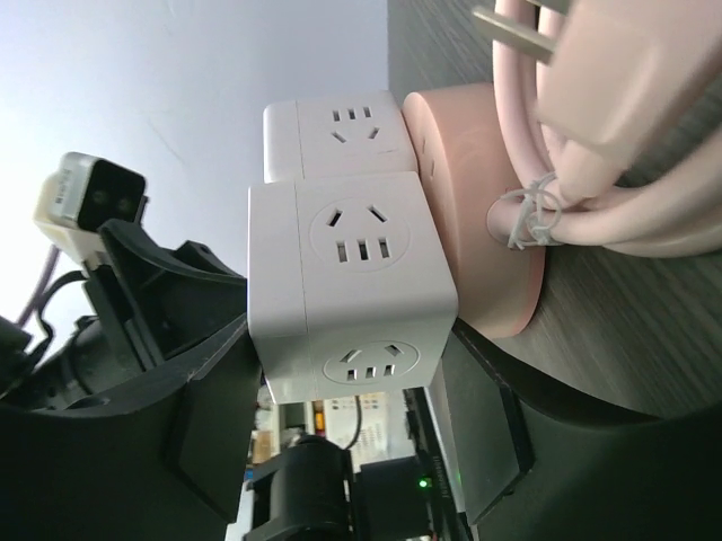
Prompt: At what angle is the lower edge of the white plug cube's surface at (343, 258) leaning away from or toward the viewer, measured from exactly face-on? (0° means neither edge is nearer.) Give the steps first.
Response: Normal (right, down, forward): [-0.01, -0.58, -0.82]
Result: Toward by 37°

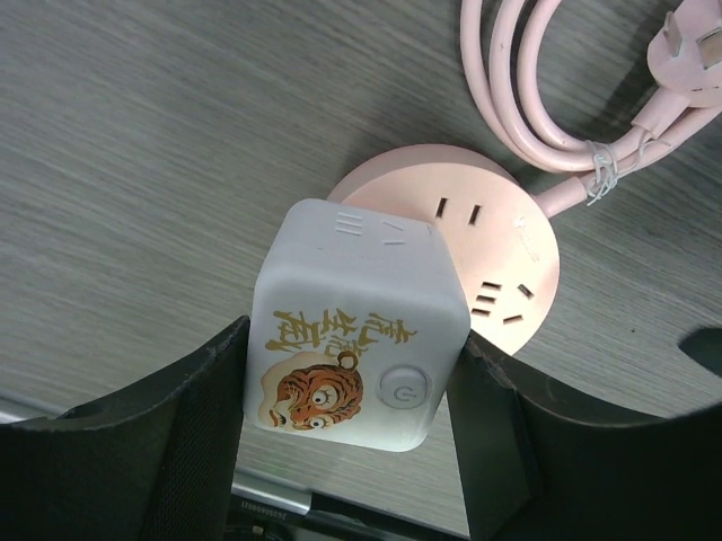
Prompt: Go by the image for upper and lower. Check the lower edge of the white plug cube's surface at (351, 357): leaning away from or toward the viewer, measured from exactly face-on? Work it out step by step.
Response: Normal (right, down, forward): [0.02, 0.41, -0.91]
Result: Away

